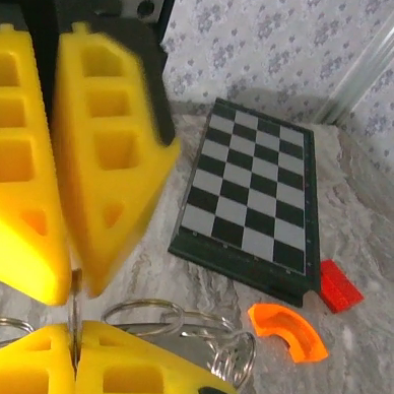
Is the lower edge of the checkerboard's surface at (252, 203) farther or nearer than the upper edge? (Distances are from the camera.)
nearer
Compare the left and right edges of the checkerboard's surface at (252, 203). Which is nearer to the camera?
the left edge
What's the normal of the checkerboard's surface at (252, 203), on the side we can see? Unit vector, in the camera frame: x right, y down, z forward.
[0.36, -0.66, -0.66]
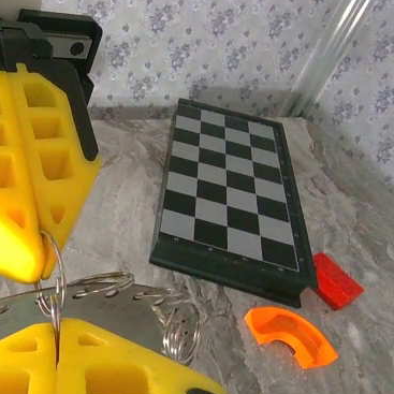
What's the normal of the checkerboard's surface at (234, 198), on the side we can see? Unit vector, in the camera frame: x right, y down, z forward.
[0.32, -0.73, -0.61]
